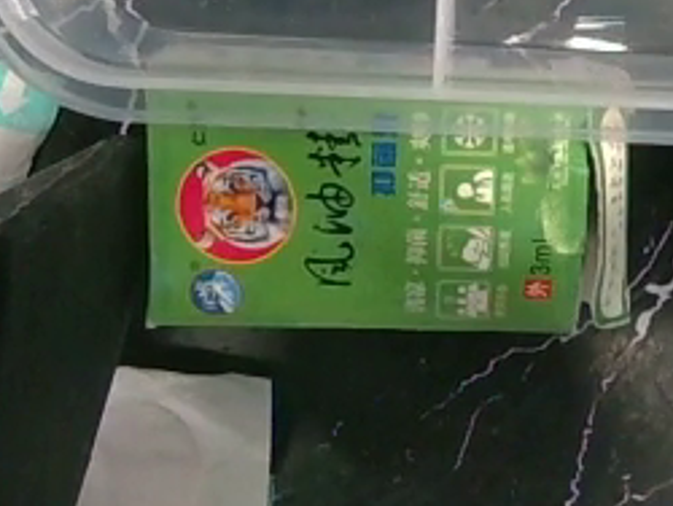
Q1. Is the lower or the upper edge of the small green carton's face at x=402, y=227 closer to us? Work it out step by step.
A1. Normal (right, down, forward): x=-0.10, y=0.40, z=-0.91
Result: the upper edge

